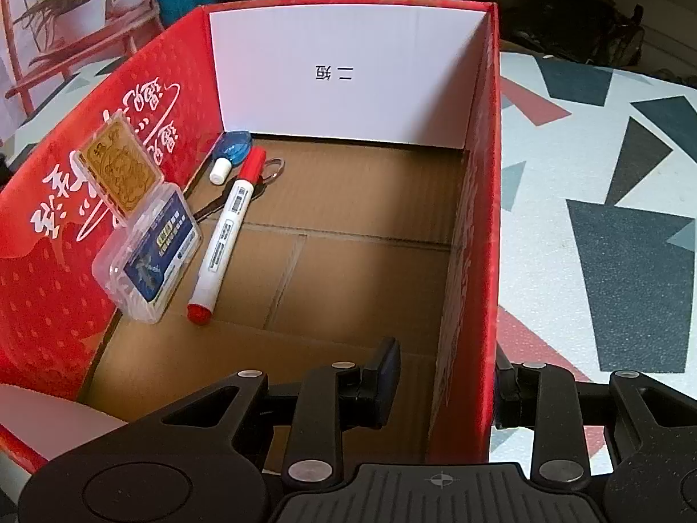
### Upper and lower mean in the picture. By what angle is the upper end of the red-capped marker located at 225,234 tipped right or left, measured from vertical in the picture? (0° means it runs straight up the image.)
right by 20 degrees

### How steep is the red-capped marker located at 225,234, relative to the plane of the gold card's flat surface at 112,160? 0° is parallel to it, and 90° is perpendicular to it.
6 degrees

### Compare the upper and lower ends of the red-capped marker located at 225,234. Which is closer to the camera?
lower

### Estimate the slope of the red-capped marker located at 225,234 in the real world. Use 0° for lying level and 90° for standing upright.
4 degrees

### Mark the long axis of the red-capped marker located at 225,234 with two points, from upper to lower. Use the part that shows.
260,147 and 196,324

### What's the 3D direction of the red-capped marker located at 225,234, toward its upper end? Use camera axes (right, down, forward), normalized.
x=0.13, y=-0.82, z=0.55

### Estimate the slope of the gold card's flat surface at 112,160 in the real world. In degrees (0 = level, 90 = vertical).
87 degrees

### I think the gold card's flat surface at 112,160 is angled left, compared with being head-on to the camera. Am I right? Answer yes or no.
no

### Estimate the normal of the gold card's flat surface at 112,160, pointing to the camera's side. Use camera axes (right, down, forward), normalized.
x=0.96, y=0.11, z=-0.25

